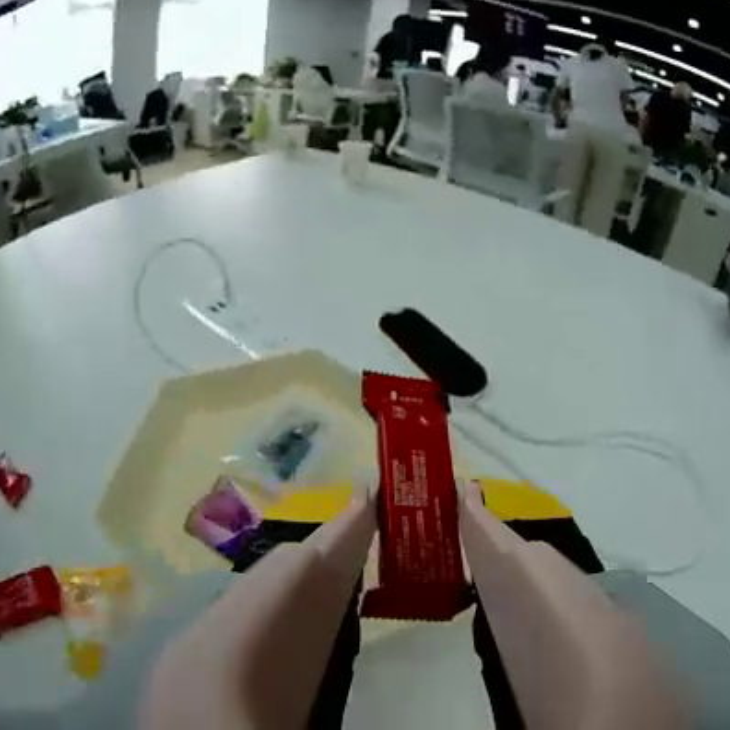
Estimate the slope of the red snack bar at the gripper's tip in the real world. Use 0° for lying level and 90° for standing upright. 6 degrees
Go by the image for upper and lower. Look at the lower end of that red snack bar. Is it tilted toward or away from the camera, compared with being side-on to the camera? toward
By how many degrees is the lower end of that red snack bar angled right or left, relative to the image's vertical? right by 4 degrees
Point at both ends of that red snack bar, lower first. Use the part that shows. 425,620 and 406,370
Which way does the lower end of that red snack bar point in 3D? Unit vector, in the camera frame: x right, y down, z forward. [-0.03, 0.75, -0.66]
